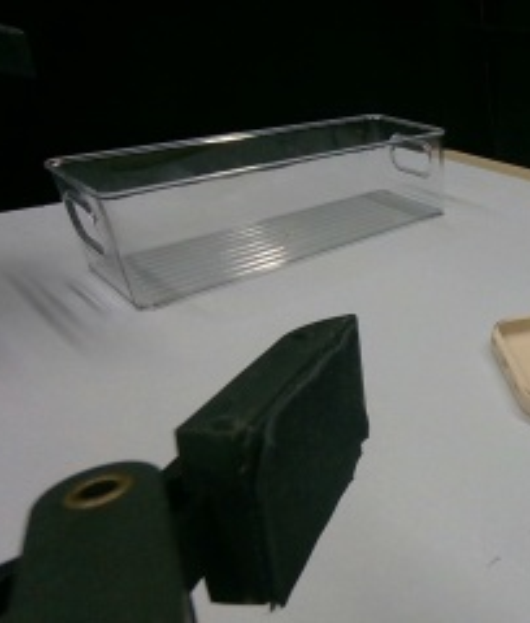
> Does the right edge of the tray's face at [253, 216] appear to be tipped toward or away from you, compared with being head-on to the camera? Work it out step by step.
Normal (right, down, forward): x=0.46, y=0.38, z=-0.80
Result: away
